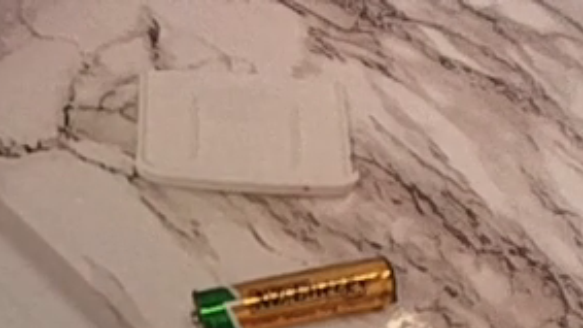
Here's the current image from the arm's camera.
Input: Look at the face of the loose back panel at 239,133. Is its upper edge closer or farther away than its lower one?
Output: Farther away.
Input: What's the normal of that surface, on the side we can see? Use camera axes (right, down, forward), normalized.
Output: x=0.15, y=-0.55, z=-0.82
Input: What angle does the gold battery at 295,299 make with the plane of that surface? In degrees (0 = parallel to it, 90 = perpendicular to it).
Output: 0 degrees.
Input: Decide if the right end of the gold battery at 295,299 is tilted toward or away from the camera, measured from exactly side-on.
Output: Away.
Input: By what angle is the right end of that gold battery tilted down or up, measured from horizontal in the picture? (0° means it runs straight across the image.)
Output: 12 degrees up.
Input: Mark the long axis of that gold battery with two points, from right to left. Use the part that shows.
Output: 396,279 and 195,322
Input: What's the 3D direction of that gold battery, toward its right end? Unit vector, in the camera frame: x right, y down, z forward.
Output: x=0.93, y=-0.19, z=0.31
